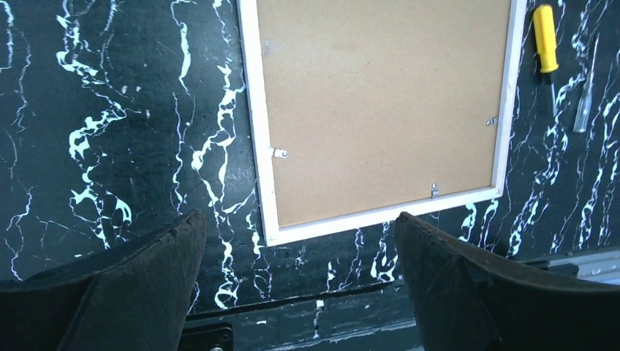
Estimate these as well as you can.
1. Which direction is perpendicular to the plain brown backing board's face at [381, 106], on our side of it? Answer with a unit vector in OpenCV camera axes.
x=0.31, y=0.26, z=-0.91
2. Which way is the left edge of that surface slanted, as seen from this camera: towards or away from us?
Towards.
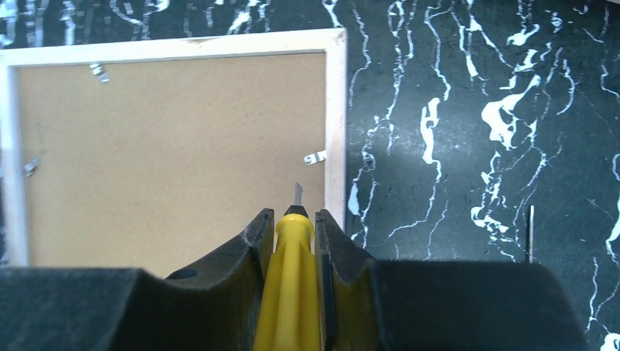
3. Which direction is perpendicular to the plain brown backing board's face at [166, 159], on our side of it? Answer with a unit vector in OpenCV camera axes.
x=-0.18, y=0.05, z=-0.98
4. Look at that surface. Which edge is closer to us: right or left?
Right.
